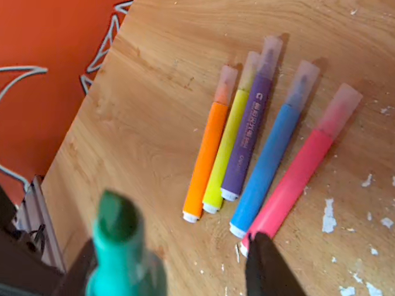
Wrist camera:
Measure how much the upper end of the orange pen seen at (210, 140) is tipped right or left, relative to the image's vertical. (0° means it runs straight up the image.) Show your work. Ends: upper (231, 66); lower (188, 221)
Result: Right by 16°
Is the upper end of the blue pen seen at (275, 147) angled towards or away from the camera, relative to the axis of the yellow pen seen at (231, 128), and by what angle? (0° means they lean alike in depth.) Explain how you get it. Ends: upper (312, 63); lower (236, 235)
Axis, lower to upper (right, down, forward): [0.46, -0.88, -0.09]
Other ends: upper (254, 51); lower (206, 211)
Other axis, lower to upper: [0.34, -0.94, 0.07]
Result: Towards by 7°
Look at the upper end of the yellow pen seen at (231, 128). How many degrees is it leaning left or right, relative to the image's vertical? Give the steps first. Ends: upper (254, 51); lower (206, 211)
Result: Right by 17°
